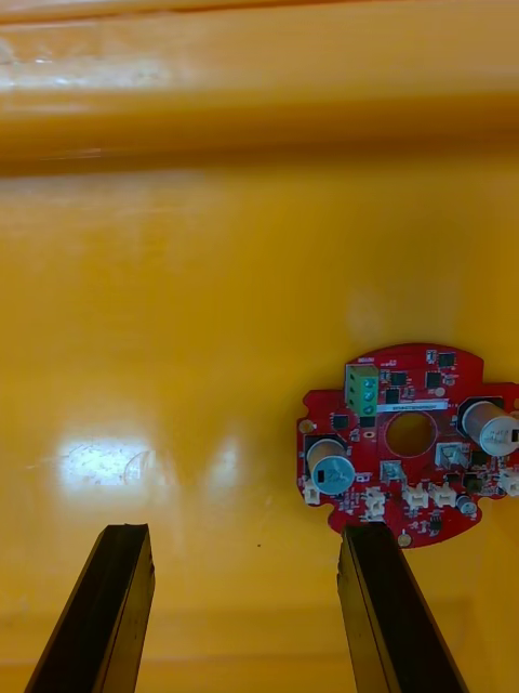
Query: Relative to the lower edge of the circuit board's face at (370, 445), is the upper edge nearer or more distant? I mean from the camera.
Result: nearer
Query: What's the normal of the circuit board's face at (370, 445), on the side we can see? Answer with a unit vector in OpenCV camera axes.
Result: [0.00, 0.22, -0.97]
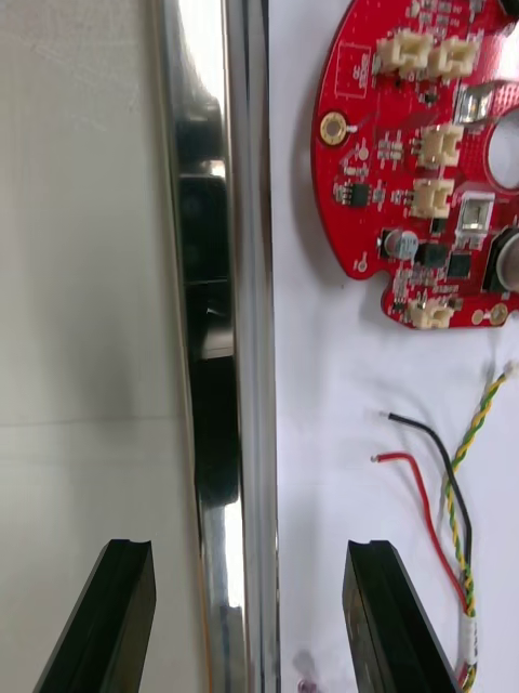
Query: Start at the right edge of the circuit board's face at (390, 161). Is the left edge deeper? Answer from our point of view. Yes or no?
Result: no
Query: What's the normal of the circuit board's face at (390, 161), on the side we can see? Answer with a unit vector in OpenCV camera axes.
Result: [0.13, 0.28, -0.95]
